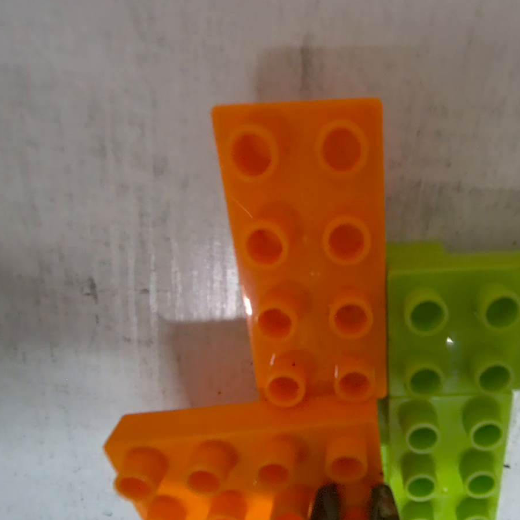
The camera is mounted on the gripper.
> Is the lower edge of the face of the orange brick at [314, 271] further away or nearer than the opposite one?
Further away.
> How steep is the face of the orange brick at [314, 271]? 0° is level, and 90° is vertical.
2°.
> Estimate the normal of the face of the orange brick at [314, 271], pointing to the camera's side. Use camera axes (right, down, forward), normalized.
[-0.17, 0.34, -0.93]
